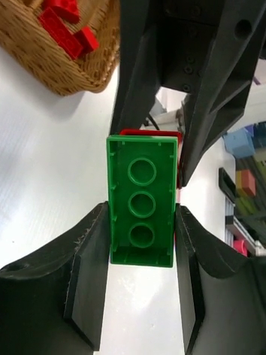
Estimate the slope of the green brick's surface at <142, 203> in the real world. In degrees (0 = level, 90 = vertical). 71 degrees
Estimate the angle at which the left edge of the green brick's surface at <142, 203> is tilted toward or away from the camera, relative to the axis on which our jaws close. away from the camera by 7 degrees
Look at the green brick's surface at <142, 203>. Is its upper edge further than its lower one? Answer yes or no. no
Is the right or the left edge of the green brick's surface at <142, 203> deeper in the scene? the left edge
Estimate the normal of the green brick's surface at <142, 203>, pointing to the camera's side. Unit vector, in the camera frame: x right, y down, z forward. (-0.20, 0.28, -0.94)
